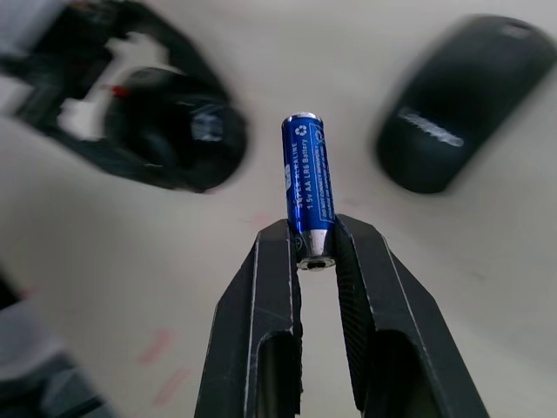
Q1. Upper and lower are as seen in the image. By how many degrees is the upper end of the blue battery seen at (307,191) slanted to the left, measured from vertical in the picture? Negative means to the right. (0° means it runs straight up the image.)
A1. 5

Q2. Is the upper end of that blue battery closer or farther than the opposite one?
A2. Farther

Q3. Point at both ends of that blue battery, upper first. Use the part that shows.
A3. (300,113) and (313,269)

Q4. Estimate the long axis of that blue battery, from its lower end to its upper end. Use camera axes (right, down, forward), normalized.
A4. (-0.03, -0.87, 0.49)

